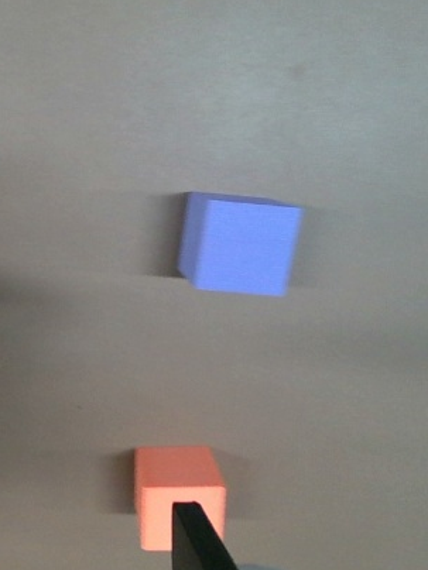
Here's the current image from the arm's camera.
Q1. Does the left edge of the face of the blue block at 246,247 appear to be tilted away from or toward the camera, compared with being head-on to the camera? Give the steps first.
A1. Normal (right, down, forward): [0.25, 0.28, -0.93]
Result: toward

